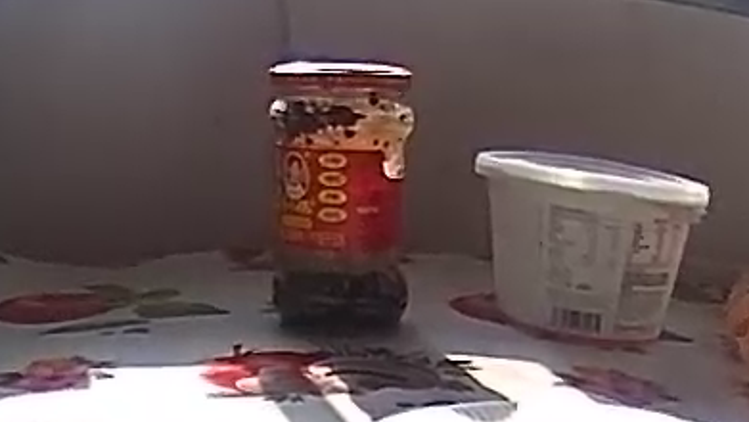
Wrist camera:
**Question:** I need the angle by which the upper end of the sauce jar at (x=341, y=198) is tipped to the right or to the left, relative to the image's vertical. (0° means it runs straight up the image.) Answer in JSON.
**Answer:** {"direction": "right", "degrees": 1}

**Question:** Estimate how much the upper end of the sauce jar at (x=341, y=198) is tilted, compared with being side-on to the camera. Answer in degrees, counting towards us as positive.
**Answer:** 9

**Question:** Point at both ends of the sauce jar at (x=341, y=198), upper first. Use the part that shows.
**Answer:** (x=342, y=60) and (x=339, y=338)

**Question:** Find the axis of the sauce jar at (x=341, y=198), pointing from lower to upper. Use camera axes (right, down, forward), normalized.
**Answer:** [0.04, -0.99, -0.16]

